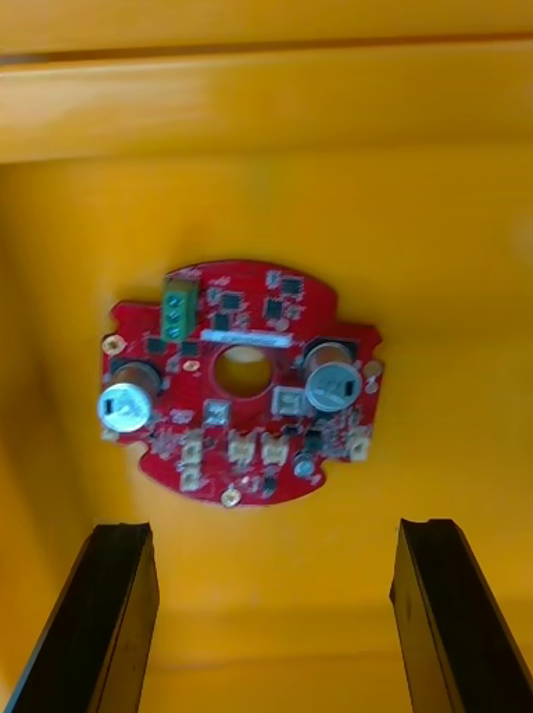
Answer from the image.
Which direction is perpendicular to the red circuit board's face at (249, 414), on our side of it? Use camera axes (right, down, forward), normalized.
x=0.00, y=0.43, z=-0.90
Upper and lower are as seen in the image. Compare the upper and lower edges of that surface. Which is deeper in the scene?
lower
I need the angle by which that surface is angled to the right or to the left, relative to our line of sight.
left by 2 degrees
